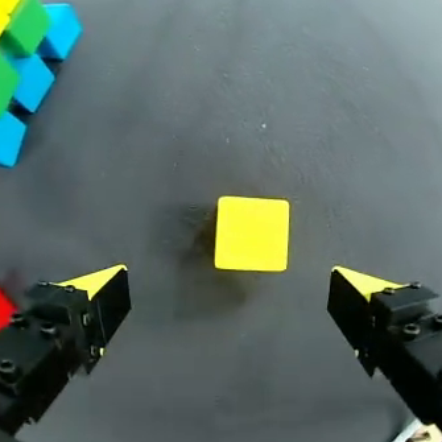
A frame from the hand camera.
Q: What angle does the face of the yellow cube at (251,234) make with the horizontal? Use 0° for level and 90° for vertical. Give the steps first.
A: Normal (right, down, forward): [0.04, -0.06, -1.00]
Up: [0.04, -0.07, -1.00]
Result: 1 degree
